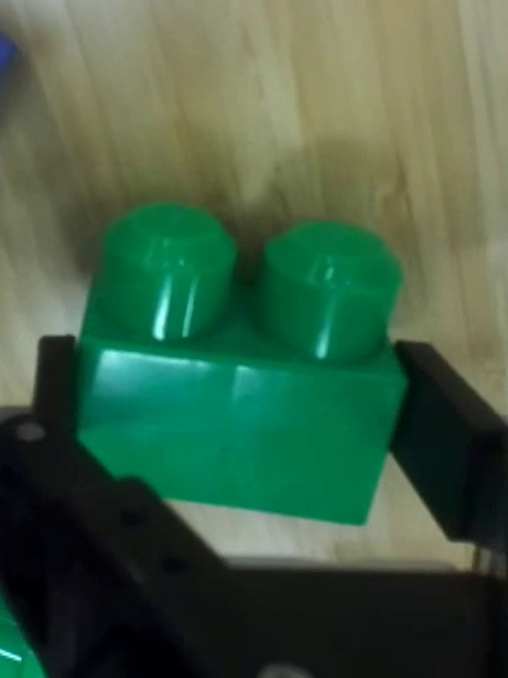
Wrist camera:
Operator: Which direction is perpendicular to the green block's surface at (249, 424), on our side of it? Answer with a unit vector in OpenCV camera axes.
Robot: [0.11, 0.46, -0.88]
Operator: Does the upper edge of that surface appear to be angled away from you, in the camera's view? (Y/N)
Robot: N
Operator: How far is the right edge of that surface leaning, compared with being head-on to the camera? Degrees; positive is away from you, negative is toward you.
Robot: 7
